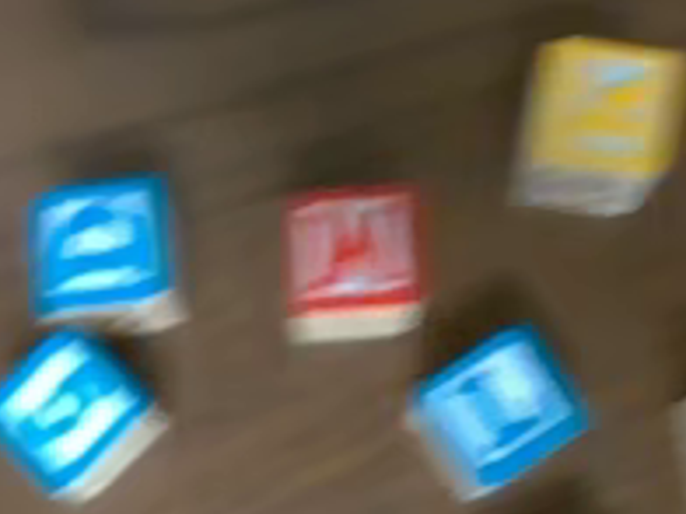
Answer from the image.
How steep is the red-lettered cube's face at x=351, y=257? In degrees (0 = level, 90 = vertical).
1 degree

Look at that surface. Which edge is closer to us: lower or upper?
lower

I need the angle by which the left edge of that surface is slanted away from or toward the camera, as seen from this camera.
1 degree away

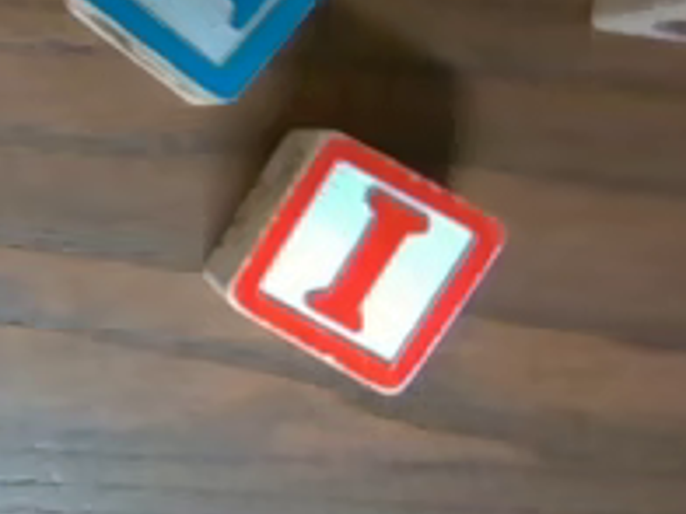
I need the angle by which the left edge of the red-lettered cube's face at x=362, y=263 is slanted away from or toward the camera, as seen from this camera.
14 degrees toward

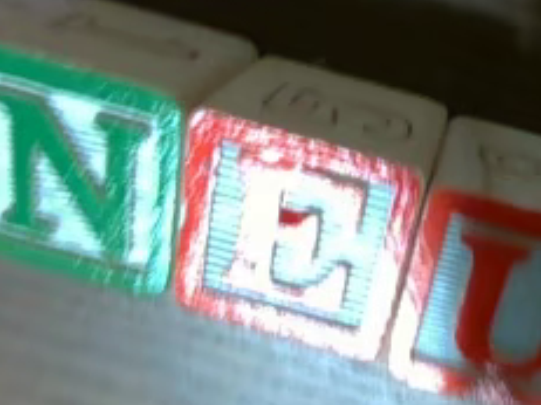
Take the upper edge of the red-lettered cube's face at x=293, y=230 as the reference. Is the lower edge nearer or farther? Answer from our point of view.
farther

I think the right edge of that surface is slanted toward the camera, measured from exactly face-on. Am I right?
yes

